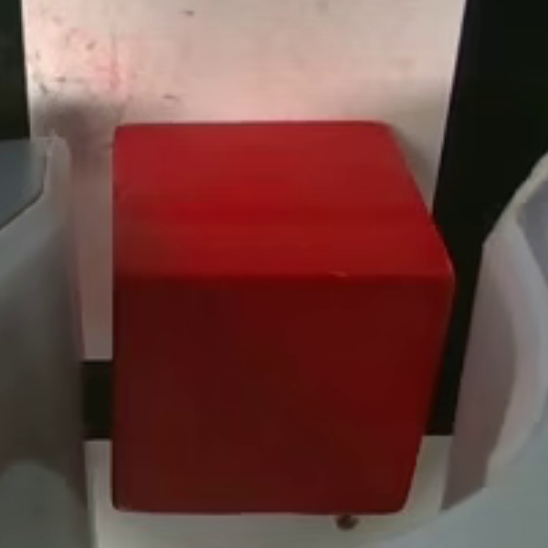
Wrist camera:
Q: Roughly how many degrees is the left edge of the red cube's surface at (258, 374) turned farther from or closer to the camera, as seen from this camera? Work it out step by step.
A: Normal (right, down, forward): x=0.12, y=0.46, z=-0.88
Result: Closer by 7 degrees
